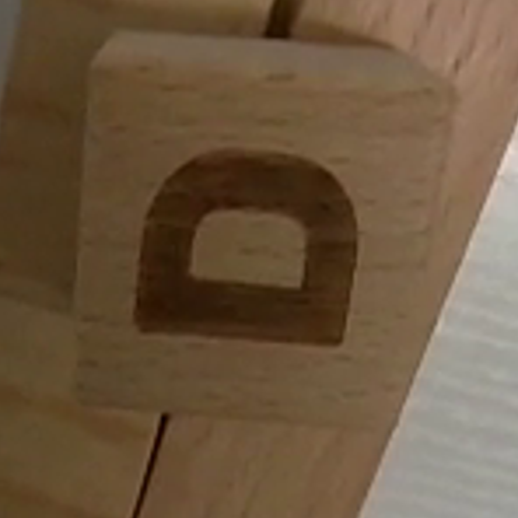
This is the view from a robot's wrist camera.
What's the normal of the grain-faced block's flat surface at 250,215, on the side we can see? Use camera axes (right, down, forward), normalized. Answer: x=0.06, y=0.22, z=-0.97
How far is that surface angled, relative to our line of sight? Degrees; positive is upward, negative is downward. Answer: -11
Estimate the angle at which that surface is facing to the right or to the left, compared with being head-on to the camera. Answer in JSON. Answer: {"direction": "right", "degrees": 3}
